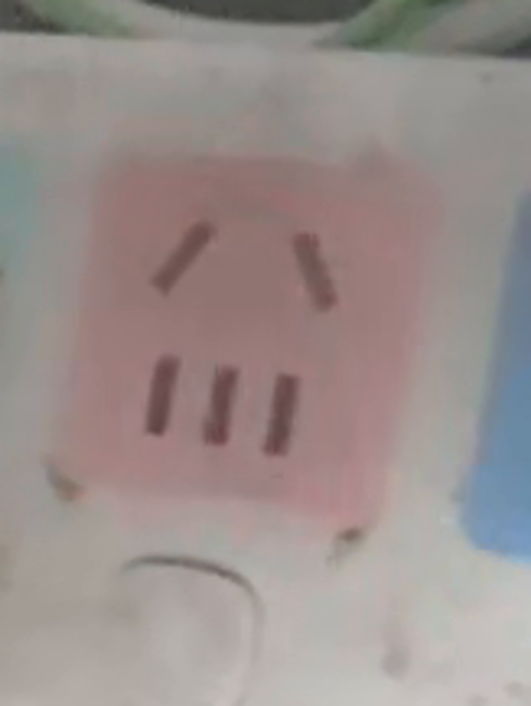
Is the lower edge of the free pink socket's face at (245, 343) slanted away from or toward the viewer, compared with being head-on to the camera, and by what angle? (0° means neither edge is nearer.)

toward the viewer by 5°

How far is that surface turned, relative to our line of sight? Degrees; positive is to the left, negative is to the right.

15

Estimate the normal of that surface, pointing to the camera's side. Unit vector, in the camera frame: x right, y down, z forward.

[-0.25, -0.09, -0.96]

